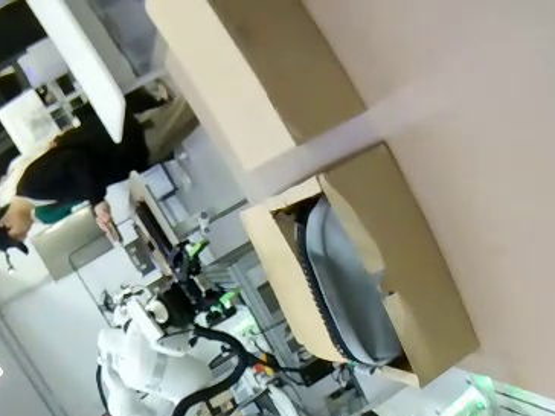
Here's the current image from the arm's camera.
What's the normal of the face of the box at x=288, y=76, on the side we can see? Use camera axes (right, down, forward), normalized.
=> [0.32, -0.07, -0.94]
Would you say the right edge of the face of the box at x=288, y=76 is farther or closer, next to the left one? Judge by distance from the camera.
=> farther
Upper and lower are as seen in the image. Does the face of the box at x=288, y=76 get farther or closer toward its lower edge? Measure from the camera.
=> closer
